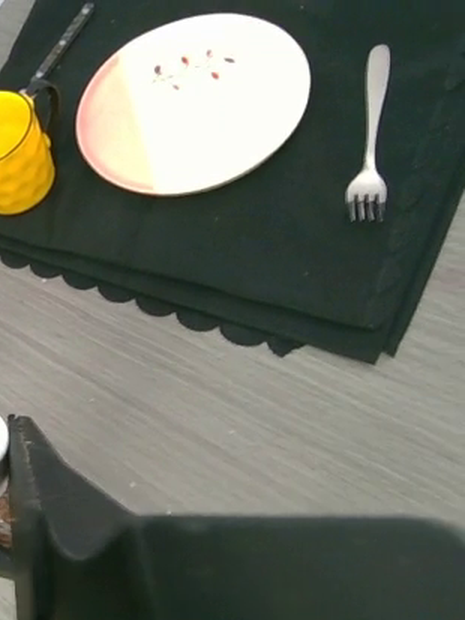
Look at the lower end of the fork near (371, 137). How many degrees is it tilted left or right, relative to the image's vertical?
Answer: 6° left
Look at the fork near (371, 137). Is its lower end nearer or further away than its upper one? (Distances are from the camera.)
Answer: nearer
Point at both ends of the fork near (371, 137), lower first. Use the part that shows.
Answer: (363, 222) and (380, 45)
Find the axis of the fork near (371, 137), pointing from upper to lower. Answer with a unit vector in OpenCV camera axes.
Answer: x=-0.12, y=0.89, z=-0.44
